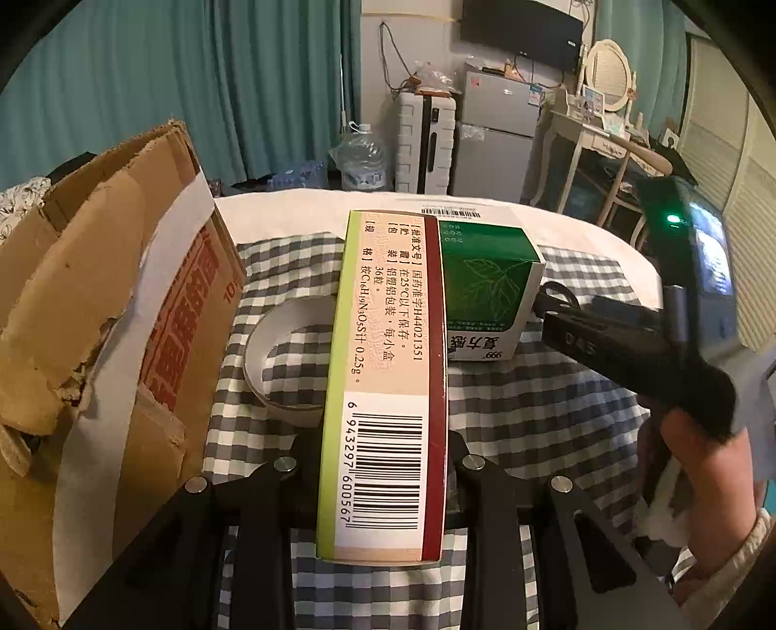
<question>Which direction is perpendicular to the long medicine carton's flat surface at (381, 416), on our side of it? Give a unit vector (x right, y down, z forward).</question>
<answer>(0.04, -0.43, -0.90)</answer>
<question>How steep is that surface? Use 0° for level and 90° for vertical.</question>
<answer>13 deg.</answer>
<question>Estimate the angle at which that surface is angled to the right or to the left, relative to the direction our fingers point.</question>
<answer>0 deg.</answer>
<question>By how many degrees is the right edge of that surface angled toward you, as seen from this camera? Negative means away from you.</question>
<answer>-2</answer>
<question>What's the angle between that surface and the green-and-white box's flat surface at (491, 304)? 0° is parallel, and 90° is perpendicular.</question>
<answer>66 deg.</answer>
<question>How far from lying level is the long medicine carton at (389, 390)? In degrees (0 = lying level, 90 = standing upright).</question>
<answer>13 deg.</answer>
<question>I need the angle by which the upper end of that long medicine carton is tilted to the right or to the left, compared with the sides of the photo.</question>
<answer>3 deg to the right.</answer>
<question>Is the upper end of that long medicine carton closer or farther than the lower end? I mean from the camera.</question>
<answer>Farther.</answer>
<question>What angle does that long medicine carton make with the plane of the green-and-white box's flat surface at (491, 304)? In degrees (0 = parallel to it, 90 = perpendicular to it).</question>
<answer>66 deg.</answer>
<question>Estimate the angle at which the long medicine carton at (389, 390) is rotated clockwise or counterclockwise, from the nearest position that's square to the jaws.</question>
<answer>4 deg clockwise.</answer>
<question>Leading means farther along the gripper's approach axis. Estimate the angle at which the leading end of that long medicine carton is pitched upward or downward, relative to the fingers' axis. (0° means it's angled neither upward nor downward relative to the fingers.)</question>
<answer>53 deg upward.</answer>
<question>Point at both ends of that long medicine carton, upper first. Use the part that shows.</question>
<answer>(395, 211) and (378, 567)</answer>
